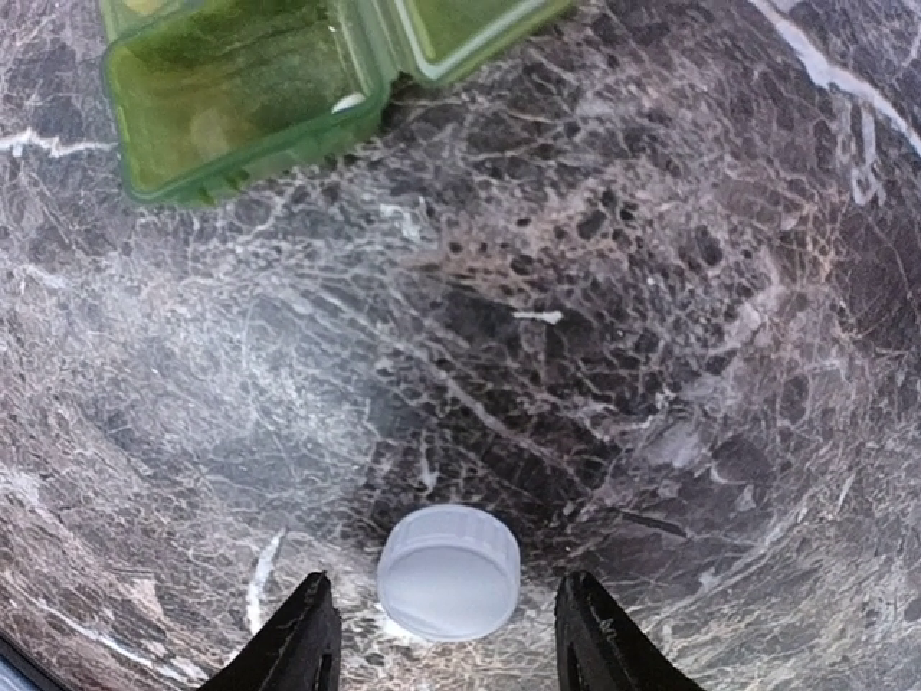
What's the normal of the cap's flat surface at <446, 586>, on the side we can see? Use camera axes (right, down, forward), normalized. x=-0.03, y=0.18, z=-0.98
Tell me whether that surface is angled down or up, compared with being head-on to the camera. Down
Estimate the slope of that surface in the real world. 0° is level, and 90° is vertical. 5 degrees
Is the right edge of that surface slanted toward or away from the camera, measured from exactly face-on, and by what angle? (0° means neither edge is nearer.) Toward by 4 degrees
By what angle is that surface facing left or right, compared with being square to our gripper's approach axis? Left by 3 degrees
